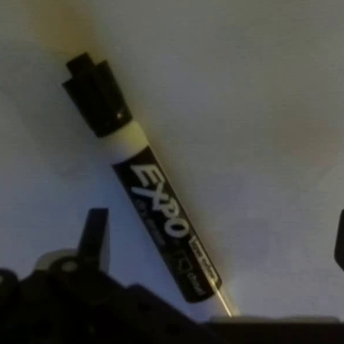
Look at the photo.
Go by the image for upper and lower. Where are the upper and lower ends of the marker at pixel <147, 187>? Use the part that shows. <77, 57> and <220, 323>
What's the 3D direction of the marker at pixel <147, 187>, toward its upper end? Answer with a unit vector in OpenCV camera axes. (-0.44, -0.85, -0.28)
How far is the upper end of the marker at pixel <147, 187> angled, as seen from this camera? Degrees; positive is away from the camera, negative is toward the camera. -19
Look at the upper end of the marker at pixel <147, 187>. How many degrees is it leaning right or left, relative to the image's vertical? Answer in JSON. {"direction": "left", "degrees": 28}
